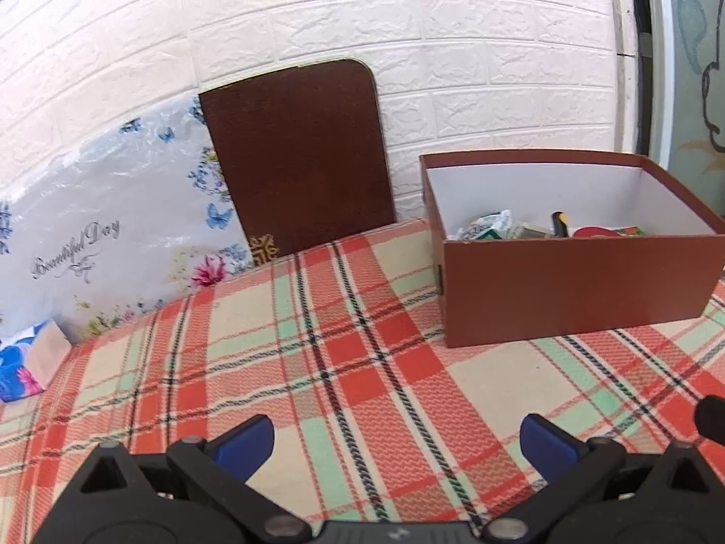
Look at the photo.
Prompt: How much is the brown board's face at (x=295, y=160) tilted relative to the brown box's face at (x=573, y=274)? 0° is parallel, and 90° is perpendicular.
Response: 22°

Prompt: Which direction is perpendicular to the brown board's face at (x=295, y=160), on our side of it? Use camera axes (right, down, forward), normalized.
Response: (0.26, 0.41, -0.87)

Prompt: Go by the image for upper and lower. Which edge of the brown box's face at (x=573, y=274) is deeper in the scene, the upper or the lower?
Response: Lower

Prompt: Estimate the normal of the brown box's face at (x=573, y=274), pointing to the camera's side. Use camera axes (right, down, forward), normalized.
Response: (-0.04, 0.63, -0.78)

